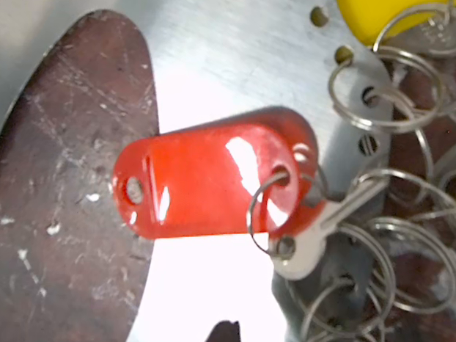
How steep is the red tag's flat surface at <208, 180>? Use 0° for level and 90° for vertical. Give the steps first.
Normal (right, down, forward): (-0.49, 0.20, -0.85)
Up: (-0.36, 0.24, -0.90)
Result: 8 deg
